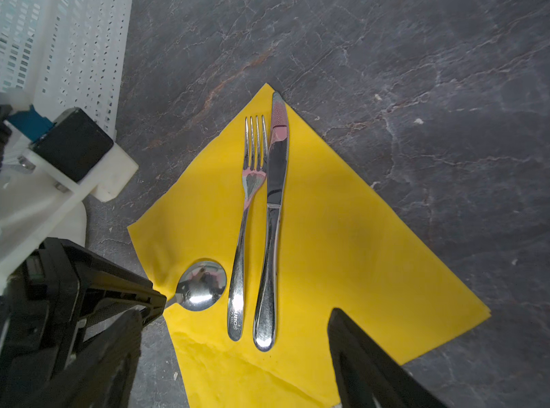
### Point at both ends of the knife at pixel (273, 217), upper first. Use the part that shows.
(282, 92) and (263, 351)

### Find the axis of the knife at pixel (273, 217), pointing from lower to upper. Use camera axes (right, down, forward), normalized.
x=0.08, y=-0.99, z=0.13

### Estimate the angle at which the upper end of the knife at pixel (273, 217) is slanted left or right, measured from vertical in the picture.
4 degrees right

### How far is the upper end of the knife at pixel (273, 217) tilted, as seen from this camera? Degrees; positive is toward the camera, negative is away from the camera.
-6

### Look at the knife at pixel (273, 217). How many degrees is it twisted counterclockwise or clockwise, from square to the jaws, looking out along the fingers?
8 degrees clockwise

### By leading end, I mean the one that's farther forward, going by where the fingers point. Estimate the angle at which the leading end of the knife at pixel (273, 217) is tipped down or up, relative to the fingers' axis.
54 degrees up

